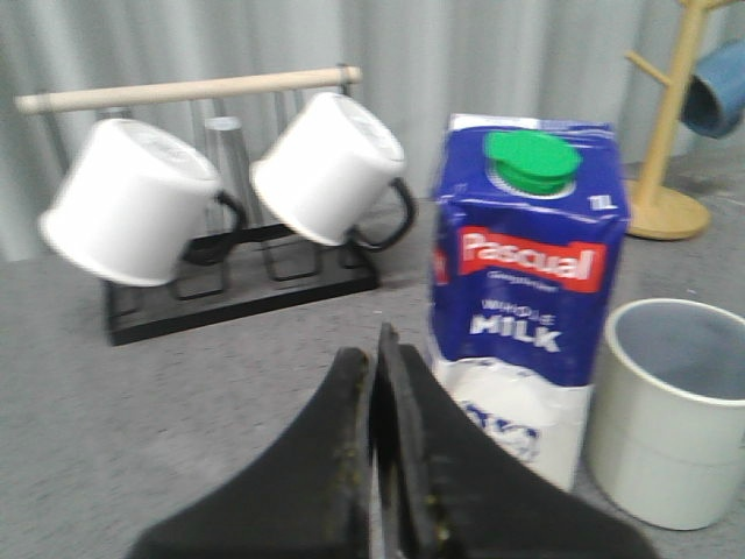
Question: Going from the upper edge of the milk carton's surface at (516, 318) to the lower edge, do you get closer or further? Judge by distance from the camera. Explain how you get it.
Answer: Normal (right, down, forward): [-0.31, 0.52, -0.80]
Result: Further

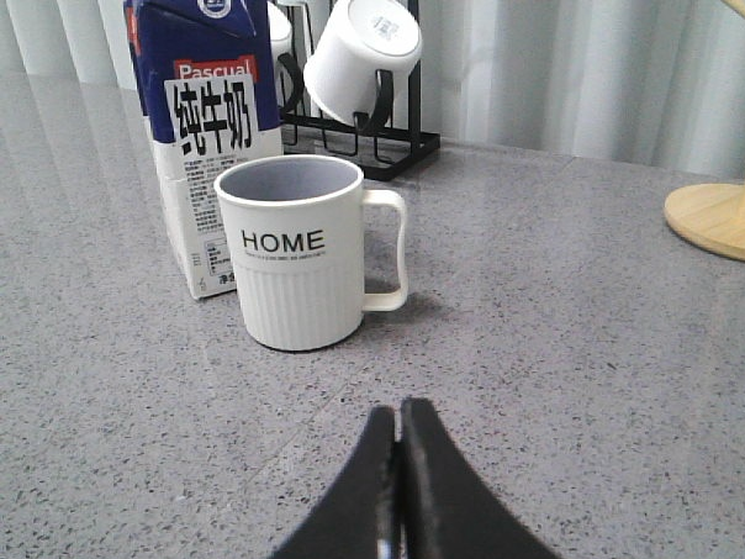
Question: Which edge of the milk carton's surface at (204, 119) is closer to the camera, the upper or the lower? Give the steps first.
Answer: Normal (right, down, forward): [0.51, 0.47, -0.72]
Result: Upper

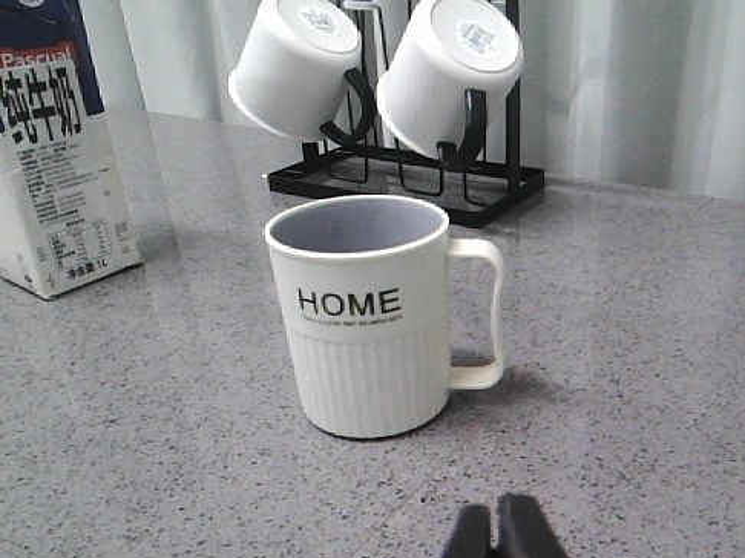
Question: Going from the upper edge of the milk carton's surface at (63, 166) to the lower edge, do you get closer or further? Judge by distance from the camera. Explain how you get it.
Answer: Normal (right, down, forward): [0.76, 0.25, -0.60]
Result: Further

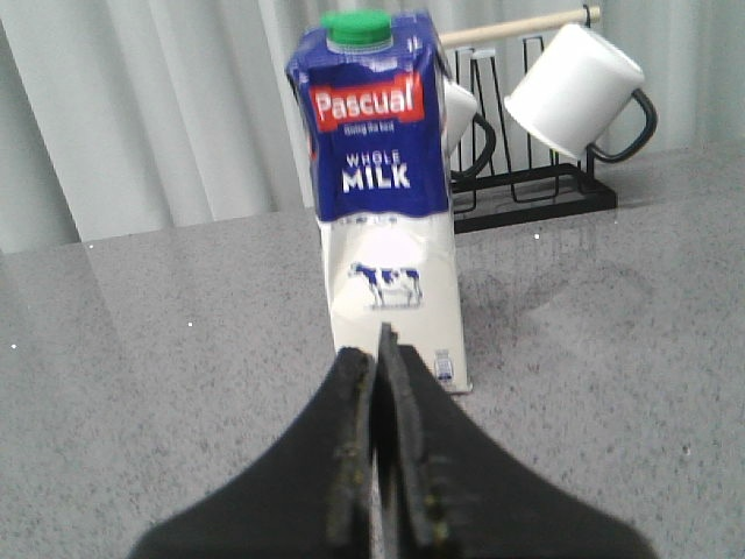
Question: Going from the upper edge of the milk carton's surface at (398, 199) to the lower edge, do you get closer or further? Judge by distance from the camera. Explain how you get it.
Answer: Normal (right, down, forward): [-0.17, 0.43, -0.89]
Result: Further

